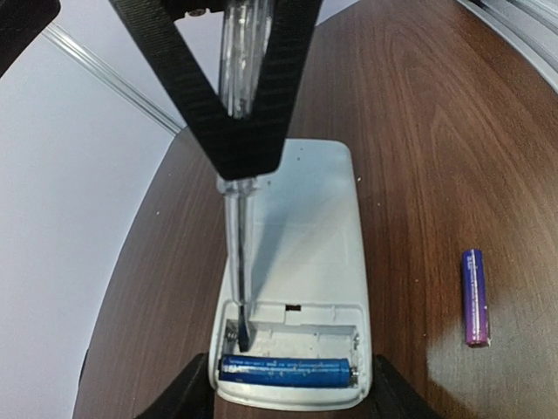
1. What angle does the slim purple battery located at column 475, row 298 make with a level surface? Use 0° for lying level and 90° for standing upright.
3°
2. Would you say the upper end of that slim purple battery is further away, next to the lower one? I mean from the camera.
Yes
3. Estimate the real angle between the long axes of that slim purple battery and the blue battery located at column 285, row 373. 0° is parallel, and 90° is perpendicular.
82°
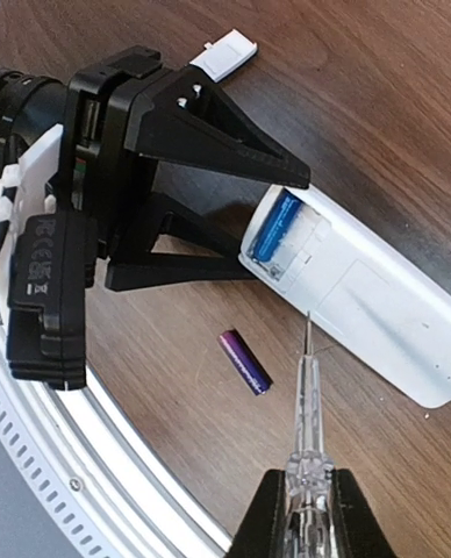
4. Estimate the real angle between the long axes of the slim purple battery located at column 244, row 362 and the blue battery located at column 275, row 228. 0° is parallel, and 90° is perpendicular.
75°
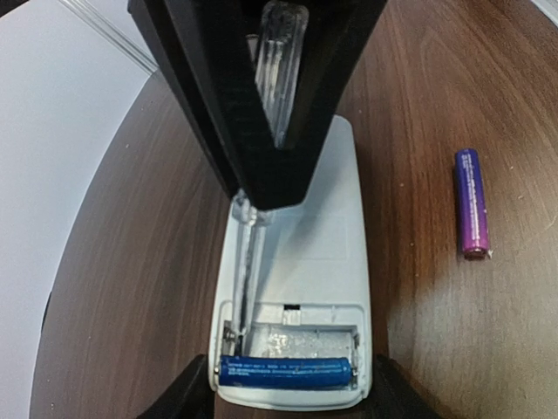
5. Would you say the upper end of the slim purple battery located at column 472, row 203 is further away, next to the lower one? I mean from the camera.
Yes
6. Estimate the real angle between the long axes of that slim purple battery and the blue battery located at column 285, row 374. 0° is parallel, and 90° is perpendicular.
81°
